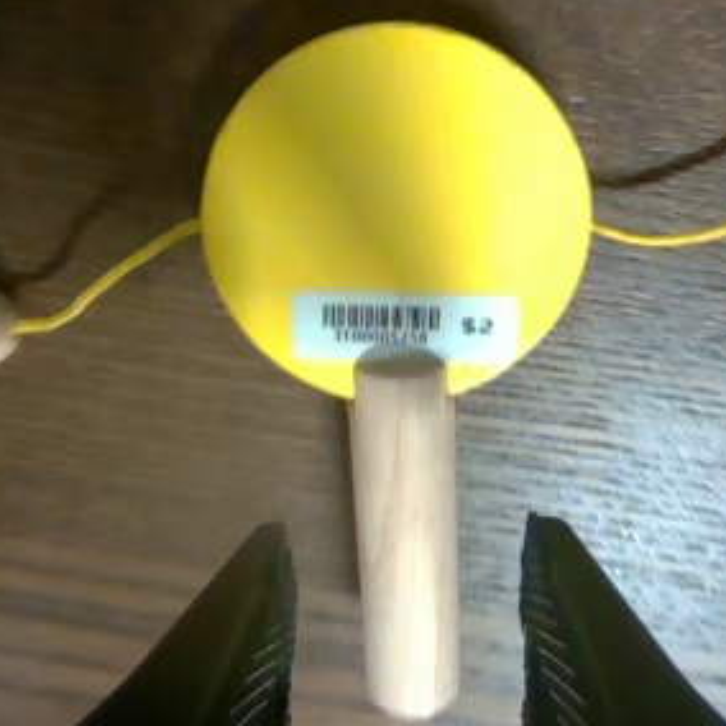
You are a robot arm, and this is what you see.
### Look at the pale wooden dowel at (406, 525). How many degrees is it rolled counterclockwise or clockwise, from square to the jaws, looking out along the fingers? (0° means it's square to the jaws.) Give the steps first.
Ends: upper (402, 351); lower (411, 719)
Axis, lower to upper (right, down, forward): [-0.04, -0.91, -0.41]
Fingers: [0.03, -0.52, 0.85]
Result: 2° counterclockwise

